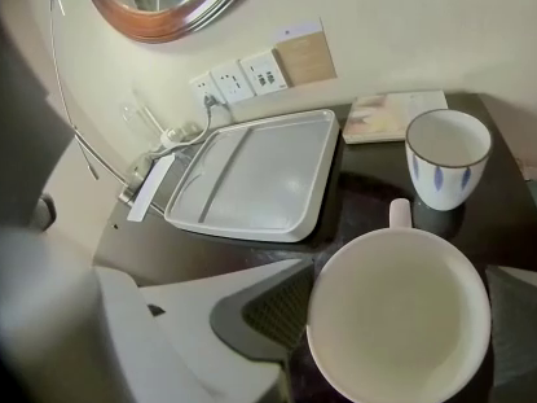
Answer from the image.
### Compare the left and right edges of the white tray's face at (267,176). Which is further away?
The left edge

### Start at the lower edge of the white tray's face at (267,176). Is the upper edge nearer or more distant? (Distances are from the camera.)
More distant

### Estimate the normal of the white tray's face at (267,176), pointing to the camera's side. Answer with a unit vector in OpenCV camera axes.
(-0.56, -0.48, -0.68)

